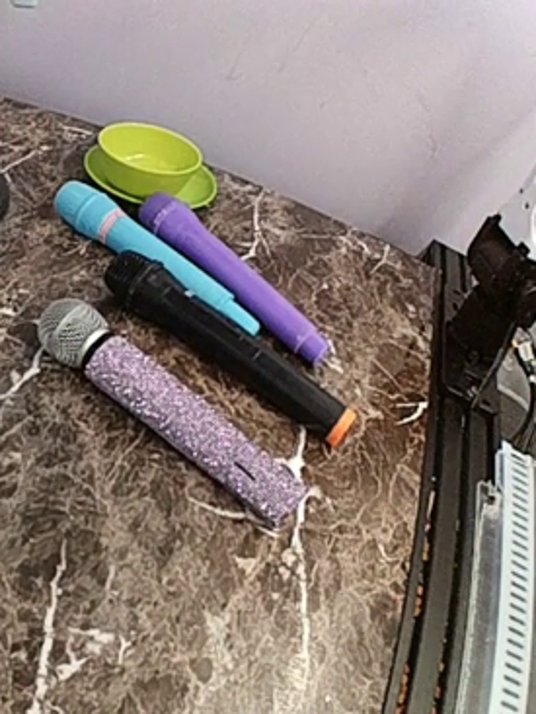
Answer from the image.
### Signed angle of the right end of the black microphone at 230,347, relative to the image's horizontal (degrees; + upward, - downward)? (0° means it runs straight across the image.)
-35

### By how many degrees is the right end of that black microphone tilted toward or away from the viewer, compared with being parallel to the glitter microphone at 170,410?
away by 2 degrees

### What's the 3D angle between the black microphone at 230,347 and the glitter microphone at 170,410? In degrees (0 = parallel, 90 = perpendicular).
3 degrees

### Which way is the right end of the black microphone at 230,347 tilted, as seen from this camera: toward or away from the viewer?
toward

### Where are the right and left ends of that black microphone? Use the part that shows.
347,434 and 109,265

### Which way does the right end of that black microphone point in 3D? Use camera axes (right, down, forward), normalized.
(0.81, 0.58, -0.10)

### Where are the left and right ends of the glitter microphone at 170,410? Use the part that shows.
45,311 and 293,512

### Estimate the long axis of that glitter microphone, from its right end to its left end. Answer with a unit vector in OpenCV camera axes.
(-0.79, -0.60, 0.13)

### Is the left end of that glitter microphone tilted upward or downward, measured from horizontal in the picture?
up

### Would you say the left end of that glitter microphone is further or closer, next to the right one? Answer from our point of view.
further

